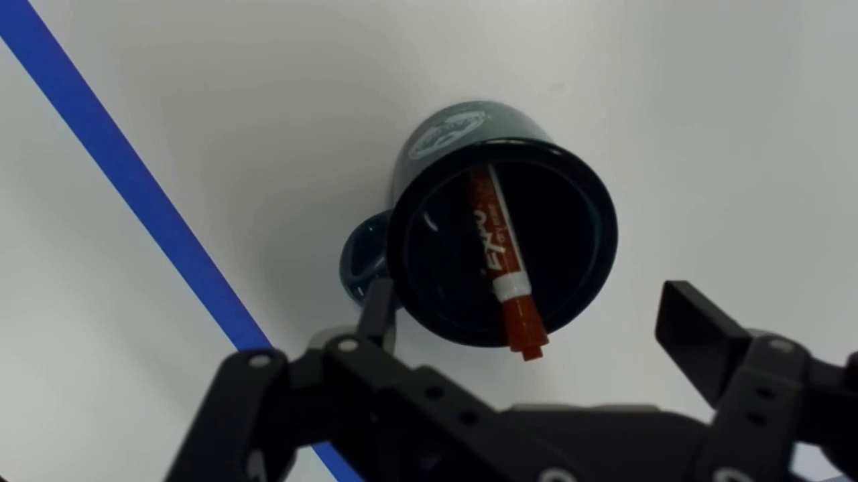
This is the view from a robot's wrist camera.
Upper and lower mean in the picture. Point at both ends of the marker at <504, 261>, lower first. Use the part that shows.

<533, 359> and <477, 166>

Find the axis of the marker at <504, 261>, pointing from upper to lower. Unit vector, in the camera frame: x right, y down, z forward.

(0.23, 0.94, -0.26)

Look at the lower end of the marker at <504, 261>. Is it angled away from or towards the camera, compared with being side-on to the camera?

towards

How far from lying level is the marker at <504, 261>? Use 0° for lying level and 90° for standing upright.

43 deg

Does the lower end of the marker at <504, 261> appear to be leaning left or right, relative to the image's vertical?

right

